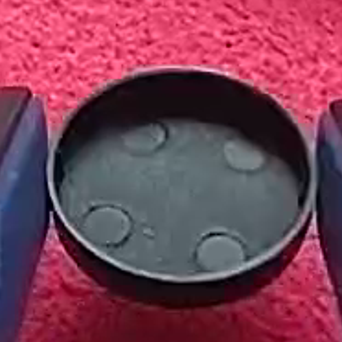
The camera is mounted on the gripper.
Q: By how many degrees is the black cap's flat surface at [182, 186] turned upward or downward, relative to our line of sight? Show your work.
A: Normal (right, down, forward): (0.03, 0.05, -1.00)
Result: Downward by 4°
